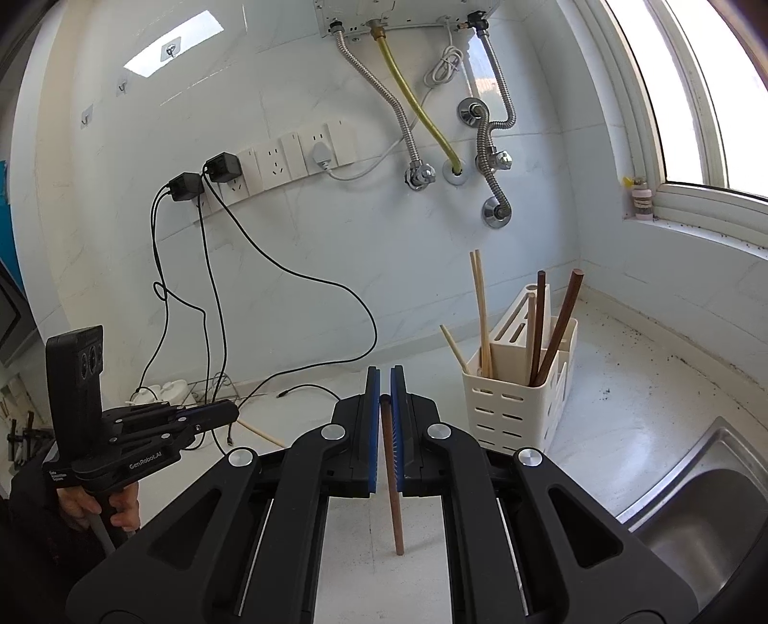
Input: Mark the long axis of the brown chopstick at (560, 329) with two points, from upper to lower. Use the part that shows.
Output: (579, 270) and (536, 387)
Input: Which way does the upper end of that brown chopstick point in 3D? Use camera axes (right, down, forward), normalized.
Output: (-0.08, -0.79, -0.61)
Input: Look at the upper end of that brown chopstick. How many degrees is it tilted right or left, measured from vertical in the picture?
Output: right by 20°
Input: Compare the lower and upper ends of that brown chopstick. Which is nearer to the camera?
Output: the upper end
